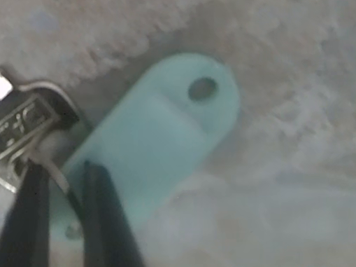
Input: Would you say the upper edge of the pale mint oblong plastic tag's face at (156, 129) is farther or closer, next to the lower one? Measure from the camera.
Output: Closer.
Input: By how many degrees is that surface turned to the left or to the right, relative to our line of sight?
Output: To the right by 13°.
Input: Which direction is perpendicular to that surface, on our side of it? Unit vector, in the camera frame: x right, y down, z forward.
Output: (0.21, 0.62, -0.75)
